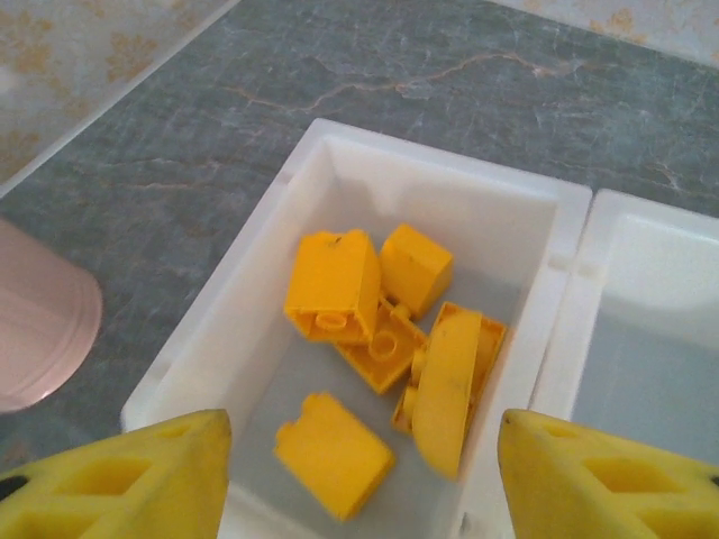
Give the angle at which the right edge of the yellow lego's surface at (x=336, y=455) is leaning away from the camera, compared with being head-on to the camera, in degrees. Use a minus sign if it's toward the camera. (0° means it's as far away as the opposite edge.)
-13
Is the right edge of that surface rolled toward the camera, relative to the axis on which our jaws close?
yes
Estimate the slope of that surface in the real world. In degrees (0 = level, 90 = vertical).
3 degrees
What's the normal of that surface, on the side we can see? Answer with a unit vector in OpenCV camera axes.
(-0.18, -0.42, -0.89)
